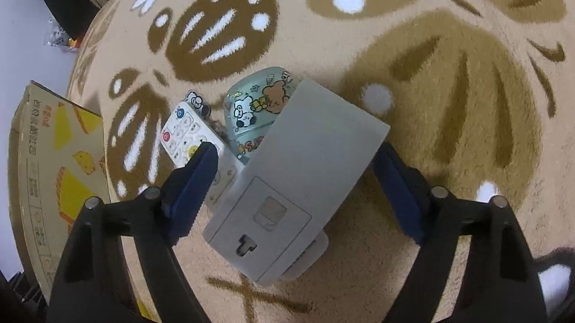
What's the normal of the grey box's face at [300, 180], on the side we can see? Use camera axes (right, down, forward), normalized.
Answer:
(-0.29, 0.04, -0.96)
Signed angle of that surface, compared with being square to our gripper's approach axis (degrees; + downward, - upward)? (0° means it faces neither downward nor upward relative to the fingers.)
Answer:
-32
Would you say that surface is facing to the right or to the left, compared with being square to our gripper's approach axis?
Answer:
Left
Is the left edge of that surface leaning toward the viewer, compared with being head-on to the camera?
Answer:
No
